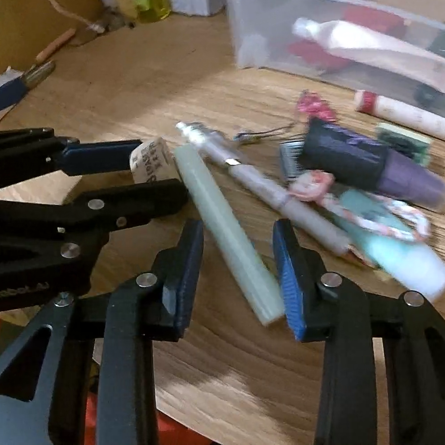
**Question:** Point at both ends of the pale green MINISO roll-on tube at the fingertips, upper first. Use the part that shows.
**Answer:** (180,145) and (278,318)

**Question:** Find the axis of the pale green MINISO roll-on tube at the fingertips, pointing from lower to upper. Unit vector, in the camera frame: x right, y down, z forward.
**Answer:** x=-0.44, y=-0.79, z=0.42

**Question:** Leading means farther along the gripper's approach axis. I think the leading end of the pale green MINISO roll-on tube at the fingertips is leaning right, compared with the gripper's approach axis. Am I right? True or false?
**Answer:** False.

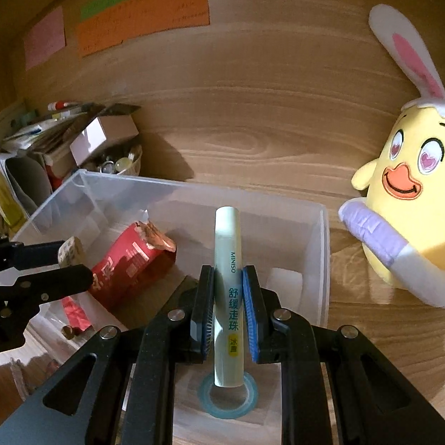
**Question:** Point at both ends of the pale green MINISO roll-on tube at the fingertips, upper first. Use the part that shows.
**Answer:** (227,206) and (229,387)

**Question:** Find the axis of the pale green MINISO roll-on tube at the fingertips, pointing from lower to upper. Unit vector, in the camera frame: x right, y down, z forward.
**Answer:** x=0.00, y=-0.87, z=0.50

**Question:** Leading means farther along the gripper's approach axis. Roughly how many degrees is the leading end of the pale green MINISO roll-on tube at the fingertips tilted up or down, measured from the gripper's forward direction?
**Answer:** Up by 45°.

